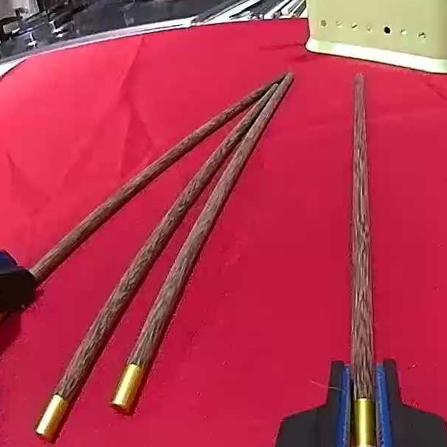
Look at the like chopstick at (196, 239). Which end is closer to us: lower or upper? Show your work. Ends: lower (119, 411); upper (291, 74)
Axis, upper to lower (right, down, forward): (-0.31, 0.64, -0.70)
Result: the lower end
